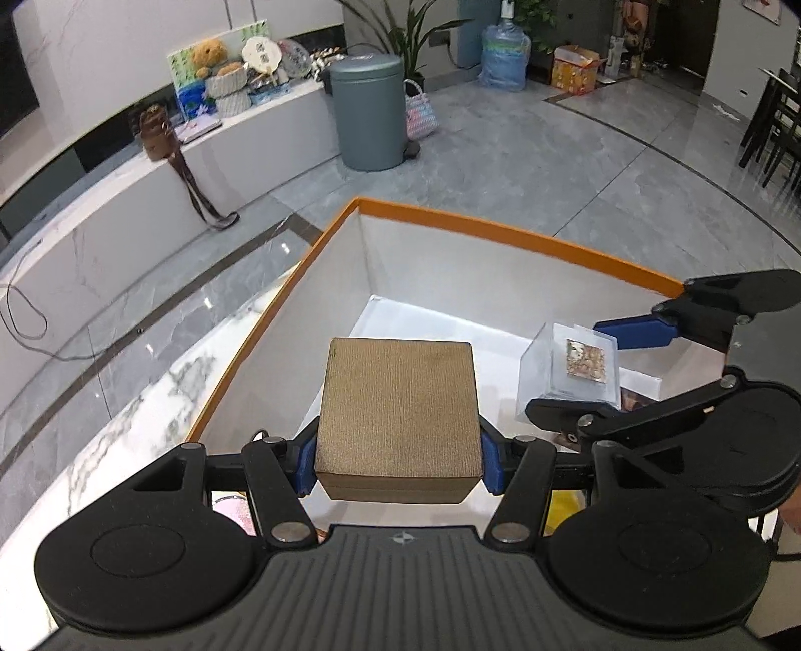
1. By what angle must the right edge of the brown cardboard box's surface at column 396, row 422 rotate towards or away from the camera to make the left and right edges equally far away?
Turn it away from the camera by 2 degrees
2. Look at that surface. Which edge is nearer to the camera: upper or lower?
The lower edge
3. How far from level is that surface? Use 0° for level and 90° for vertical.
3 degrees
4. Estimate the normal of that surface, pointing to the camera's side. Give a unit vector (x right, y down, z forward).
(-0.02, -0.62, -0.78)
